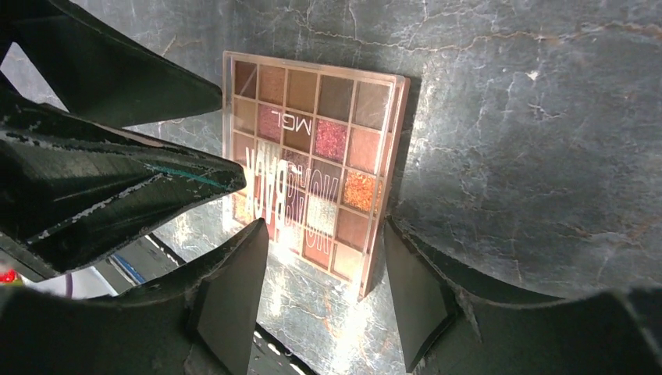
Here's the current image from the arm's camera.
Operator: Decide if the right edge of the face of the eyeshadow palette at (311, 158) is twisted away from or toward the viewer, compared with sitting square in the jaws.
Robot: Toward the viewer
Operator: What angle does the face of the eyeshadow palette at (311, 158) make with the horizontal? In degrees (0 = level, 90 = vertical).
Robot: 1 degree
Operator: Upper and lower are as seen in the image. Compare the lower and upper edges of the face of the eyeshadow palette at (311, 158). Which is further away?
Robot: The lower edge
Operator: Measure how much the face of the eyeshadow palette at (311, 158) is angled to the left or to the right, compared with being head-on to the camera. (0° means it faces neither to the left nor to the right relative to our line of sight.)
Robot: 38 degrees to the left
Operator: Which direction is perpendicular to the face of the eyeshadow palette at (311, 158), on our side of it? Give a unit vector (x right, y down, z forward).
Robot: (-0.57, 0.23, -0.79)
